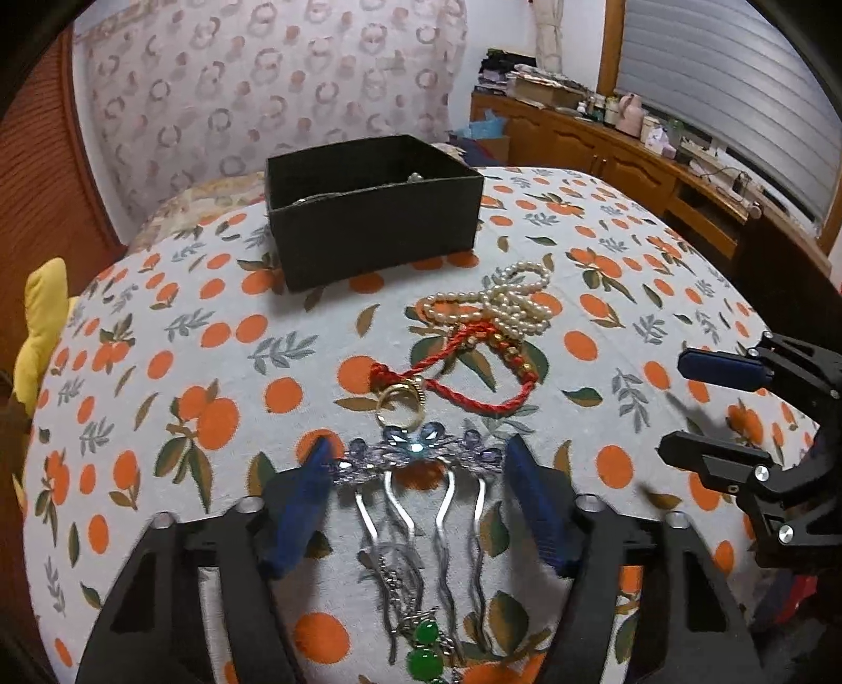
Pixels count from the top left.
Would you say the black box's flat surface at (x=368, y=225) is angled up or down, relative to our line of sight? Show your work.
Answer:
Normal (right, down, forward): (0.40, 0.72, -0.57)
Result: Down
